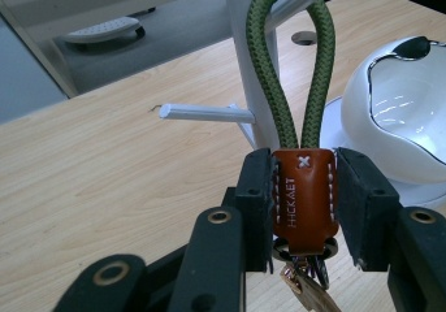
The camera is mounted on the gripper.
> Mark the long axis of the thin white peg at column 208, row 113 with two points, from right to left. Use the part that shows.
column 254, row 116 and column 159, row 110
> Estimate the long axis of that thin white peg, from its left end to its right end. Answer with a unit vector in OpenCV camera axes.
[0.80, -0.06, 0.60]
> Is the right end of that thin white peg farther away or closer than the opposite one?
Farther away.
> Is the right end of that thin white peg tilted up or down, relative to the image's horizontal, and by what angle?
3° down.
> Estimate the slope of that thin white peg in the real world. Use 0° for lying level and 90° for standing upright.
35°.
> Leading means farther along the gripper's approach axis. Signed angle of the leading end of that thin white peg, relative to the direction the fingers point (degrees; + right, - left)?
43
